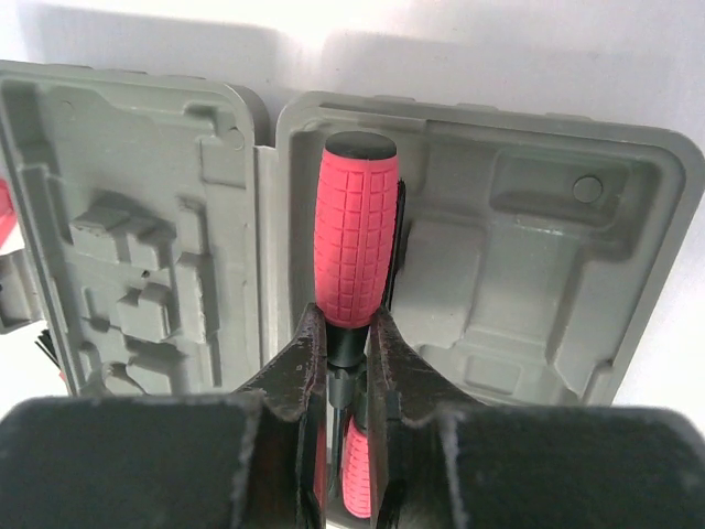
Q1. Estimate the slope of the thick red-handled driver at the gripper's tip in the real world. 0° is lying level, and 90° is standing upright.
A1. 6°

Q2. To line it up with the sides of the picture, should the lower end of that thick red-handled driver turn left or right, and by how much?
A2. turn it 5° right

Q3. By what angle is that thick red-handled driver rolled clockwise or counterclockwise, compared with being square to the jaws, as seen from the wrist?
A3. 5° clockwise

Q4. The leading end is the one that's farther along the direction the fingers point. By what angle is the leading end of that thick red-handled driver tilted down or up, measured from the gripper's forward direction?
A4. 67° up

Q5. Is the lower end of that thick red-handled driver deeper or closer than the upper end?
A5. deeper

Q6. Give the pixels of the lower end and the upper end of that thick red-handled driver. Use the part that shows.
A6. (346,328) and (364,133)

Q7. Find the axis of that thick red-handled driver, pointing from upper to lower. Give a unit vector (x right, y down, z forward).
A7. [-0.08, 0.88, 0.47]

